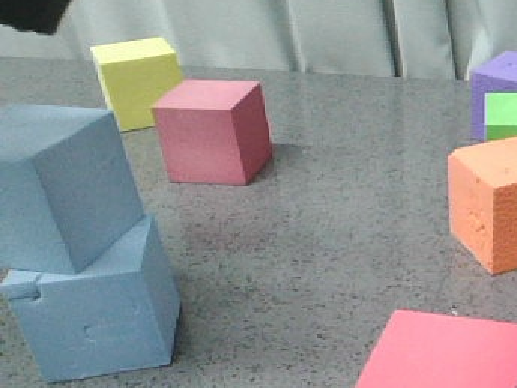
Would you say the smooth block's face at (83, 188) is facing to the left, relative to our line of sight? no
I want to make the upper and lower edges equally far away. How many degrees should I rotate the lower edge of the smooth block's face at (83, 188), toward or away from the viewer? turn it 1° toward the viewer
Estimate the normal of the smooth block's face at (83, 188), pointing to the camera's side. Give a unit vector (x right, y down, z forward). x=0.88, y=0.02, z=-0.47
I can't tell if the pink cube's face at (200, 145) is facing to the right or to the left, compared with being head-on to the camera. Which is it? left
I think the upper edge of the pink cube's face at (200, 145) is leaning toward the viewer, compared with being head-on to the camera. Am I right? yes
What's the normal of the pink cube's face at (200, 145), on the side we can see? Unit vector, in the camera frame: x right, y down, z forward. x=-0.33, y=0.46, z=-0.82
